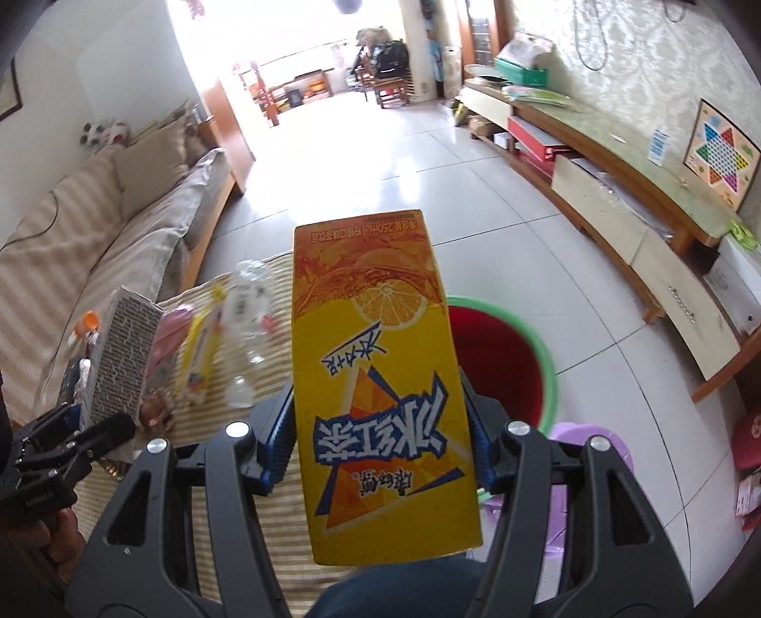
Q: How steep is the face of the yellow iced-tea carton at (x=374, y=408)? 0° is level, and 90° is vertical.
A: 14 deg
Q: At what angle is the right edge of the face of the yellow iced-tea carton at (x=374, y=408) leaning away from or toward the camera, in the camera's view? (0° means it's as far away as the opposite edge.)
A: Toward the camera by 4 deg
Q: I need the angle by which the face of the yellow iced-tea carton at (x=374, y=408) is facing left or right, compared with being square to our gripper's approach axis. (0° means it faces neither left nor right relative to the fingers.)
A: Left by 5 deg
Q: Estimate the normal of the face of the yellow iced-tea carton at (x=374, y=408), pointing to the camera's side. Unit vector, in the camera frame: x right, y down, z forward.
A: [-0.05, -0.44, -0.90]
